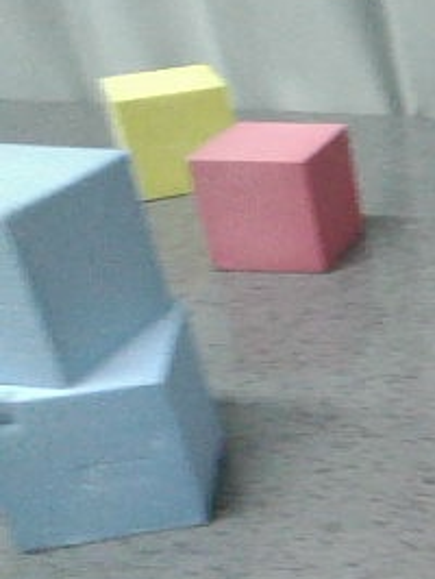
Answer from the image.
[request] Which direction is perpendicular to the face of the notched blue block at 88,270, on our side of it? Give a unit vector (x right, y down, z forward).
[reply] (0.83, 0.01, -0.56)
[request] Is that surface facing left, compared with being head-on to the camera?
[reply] Nope
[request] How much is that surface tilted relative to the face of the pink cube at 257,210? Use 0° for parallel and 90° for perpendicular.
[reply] 84°
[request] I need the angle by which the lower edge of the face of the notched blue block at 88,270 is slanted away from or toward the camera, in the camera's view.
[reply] 0°
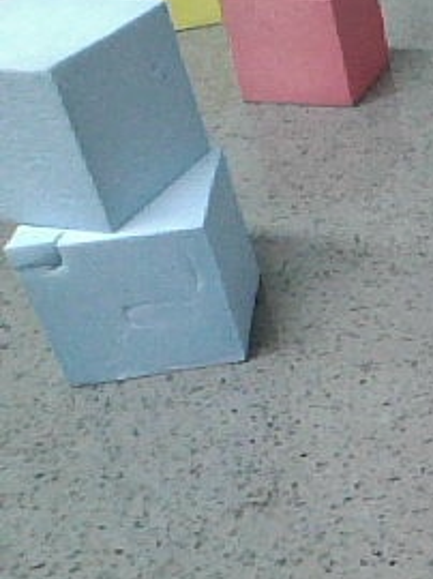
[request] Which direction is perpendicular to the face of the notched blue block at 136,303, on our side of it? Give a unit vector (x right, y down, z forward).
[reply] (-0.08, 0.57, -0.82)
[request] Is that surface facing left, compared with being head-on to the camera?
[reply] Yep
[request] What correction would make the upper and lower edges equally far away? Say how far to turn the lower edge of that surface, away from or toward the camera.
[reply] Turn it 36° toward the camera
